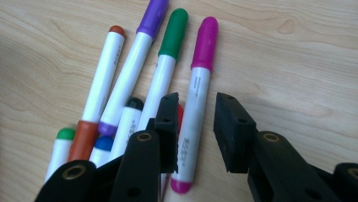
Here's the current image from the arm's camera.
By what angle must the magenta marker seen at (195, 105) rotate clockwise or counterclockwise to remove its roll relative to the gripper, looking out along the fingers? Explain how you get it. Ends: upper (210, 17); lower (181, 194)
Axis, lower to upper (right, down, forward): (0.18, -0.96, 0.21)
Fingers: (-0.01, -0.31, 0.95)
Result: Turn it 12 degrees counterclockwise.
